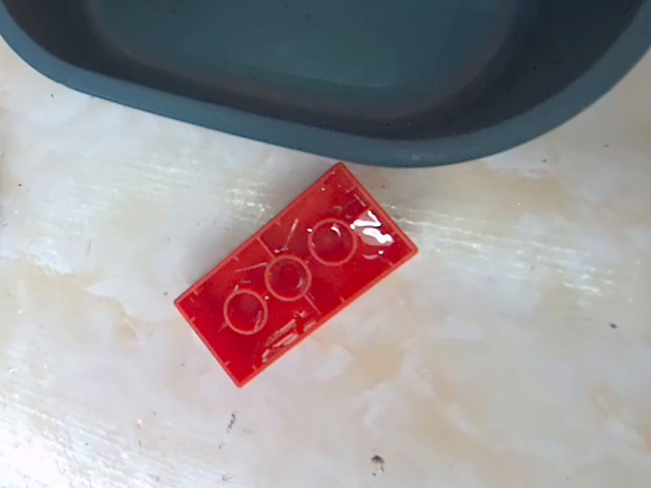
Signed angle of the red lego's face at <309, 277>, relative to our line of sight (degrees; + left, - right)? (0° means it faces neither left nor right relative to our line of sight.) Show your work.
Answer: Normal (right, down, forward): x=0.00, y=0.01, z=-1.00
Result: 1
